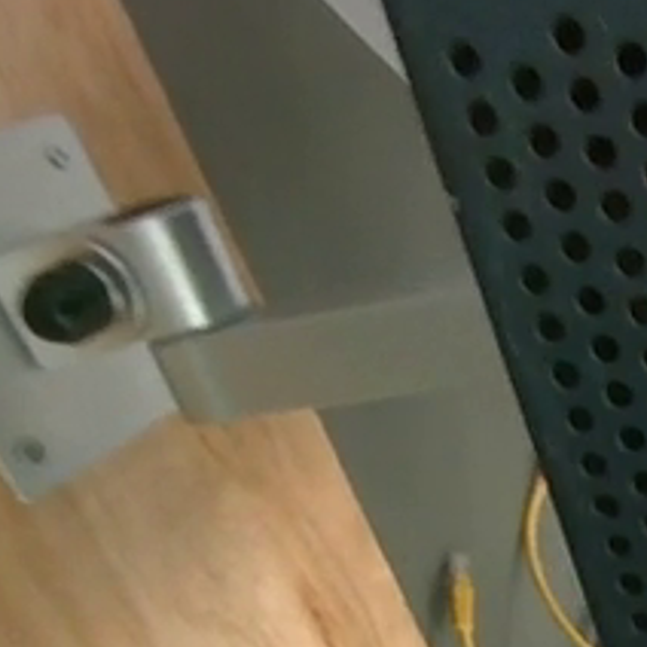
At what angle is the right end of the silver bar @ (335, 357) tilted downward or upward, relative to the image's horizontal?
up by 10°
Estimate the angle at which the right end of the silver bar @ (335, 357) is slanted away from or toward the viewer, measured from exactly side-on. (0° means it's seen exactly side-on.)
toward by 32°
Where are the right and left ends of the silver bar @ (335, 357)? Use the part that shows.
(493, 330) and (165, 385)
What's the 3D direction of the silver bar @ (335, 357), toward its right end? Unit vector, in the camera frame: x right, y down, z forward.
x=0.83, y=-0.18, z=-0.52
